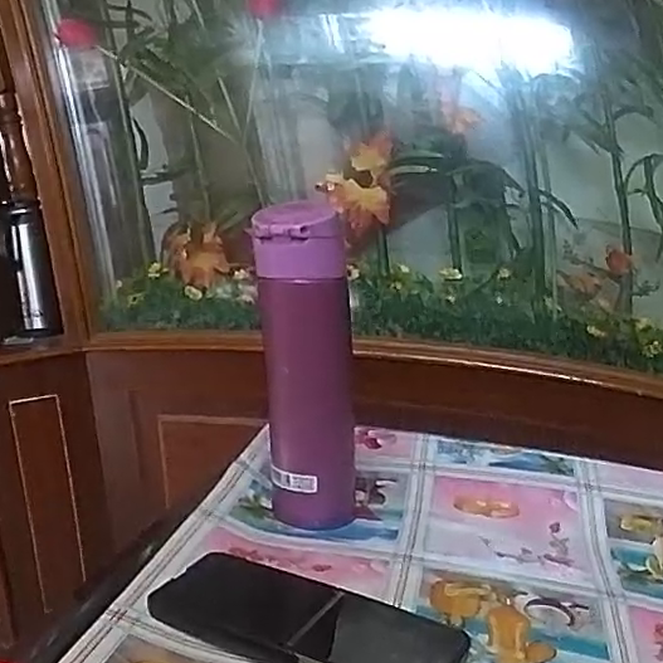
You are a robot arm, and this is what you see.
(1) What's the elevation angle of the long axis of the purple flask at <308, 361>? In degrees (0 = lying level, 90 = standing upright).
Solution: 87 deg
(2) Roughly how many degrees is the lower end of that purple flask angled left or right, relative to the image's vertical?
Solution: Right by 4 deg
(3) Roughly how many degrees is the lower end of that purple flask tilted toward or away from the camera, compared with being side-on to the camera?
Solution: Away by 12 deg
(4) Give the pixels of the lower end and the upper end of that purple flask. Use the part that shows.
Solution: <312, 531> and <291, 193>
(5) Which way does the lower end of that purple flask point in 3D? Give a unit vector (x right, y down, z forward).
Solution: x=0.02, y=0.99, z=0.15
